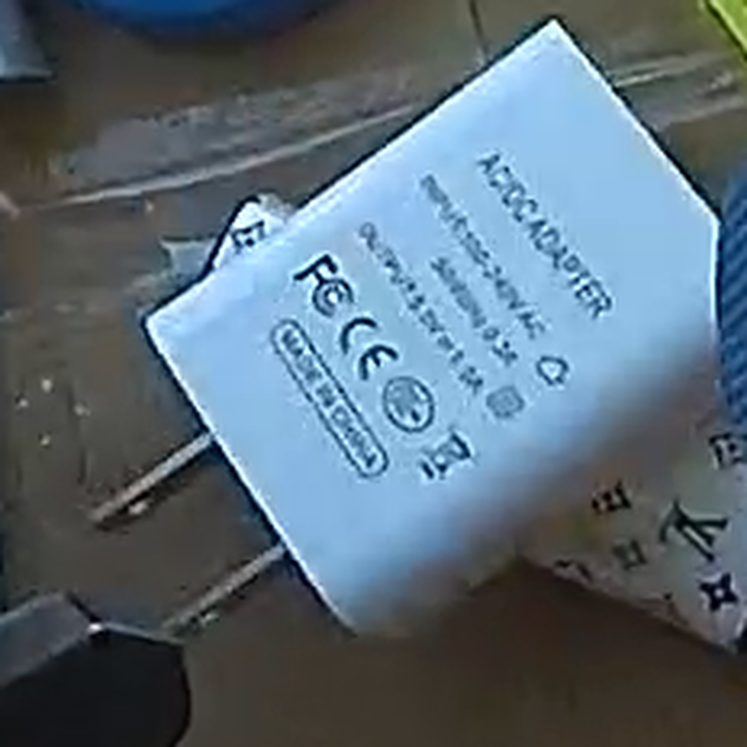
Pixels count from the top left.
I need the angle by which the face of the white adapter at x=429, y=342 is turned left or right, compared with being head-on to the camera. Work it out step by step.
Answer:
Normal (right, down, forward): (-0.22, -0.12, -0.97)
Result: left by 11°
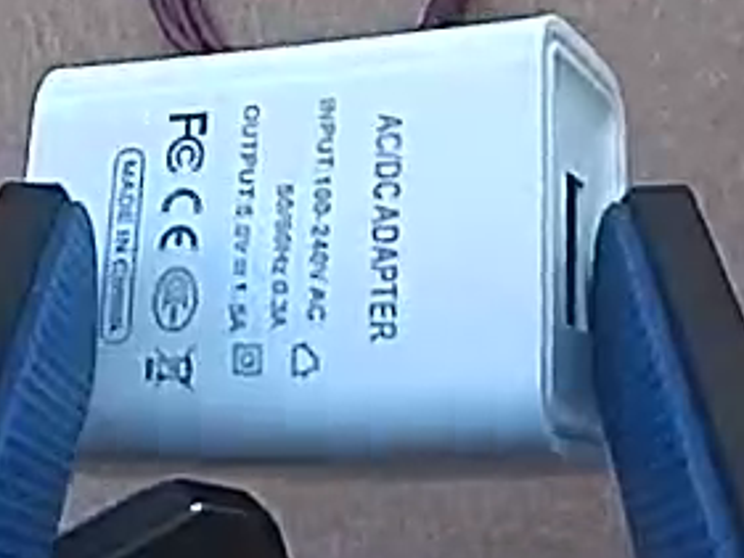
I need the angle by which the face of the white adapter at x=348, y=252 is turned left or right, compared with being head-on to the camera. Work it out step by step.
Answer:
Normal (right, down, forward): (-0.34, -0.20, -0.92)
Result: left by 21°
